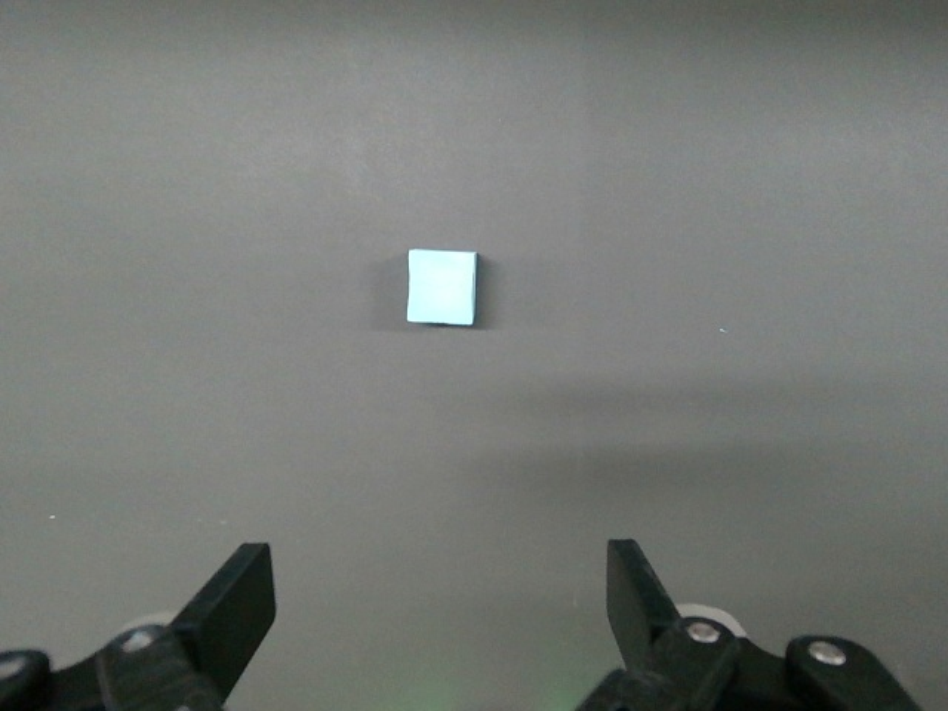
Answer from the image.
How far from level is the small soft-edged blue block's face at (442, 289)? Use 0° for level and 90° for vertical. 8 deg.
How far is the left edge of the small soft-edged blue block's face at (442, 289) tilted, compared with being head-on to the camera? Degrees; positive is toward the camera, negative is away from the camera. -6
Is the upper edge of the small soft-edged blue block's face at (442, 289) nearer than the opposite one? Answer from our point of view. Yes.
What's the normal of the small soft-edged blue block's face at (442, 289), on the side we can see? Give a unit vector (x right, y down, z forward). x=-0.05, y=0.31, z=-0.95
